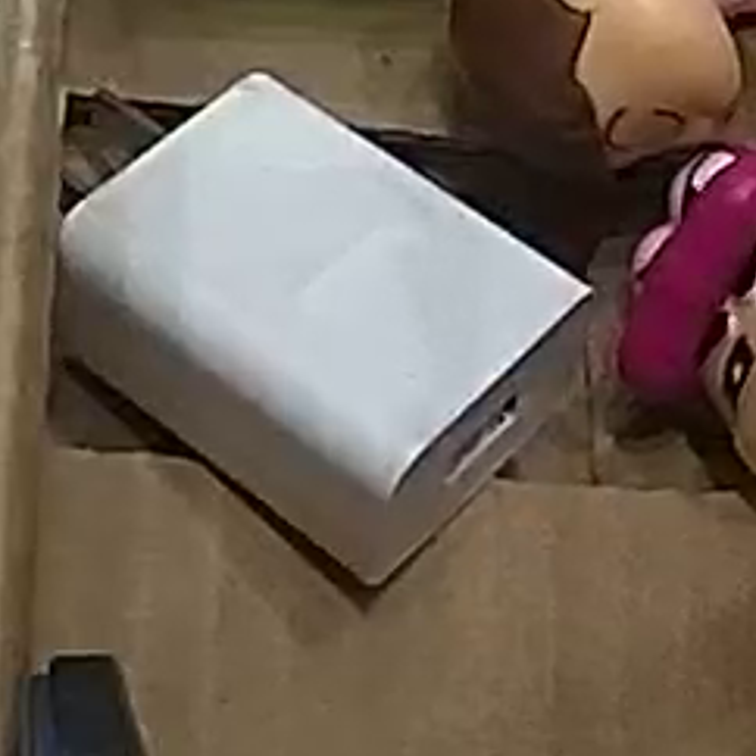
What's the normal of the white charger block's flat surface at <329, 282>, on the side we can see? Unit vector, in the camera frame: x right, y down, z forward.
(0.11, -0.55, -0.83)
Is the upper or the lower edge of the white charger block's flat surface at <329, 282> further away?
the upper edge
